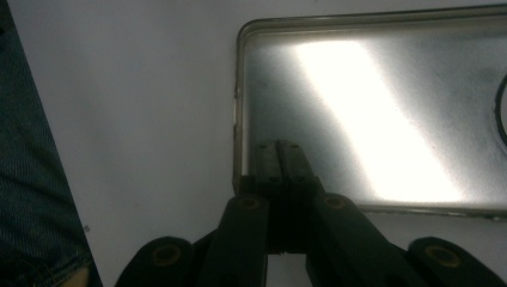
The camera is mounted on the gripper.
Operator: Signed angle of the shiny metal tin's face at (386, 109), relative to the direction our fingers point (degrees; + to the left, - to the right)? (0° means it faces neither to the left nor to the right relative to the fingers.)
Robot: 9
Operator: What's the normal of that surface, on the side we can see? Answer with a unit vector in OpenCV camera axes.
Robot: [-0.14, -0.06, -0.99]
